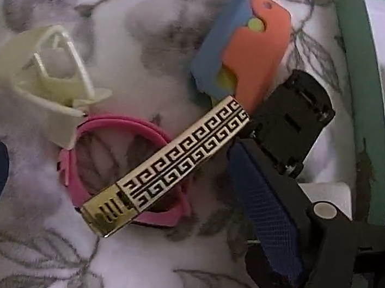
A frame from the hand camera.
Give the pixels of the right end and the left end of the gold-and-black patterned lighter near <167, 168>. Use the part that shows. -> <241, 104> and <89, 226>
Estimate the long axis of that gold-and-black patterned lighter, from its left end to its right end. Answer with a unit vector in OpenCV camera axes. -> x=0.69, y=-0.59, z=0.42
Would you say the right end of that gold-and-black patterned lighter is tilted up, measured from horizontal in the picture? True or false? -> true
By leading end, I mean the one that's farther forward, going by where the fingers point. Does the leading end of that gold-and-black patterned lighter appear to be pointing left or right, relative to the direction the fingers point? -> right
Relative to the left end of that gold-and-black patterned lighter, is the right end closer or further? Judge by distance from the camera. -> further
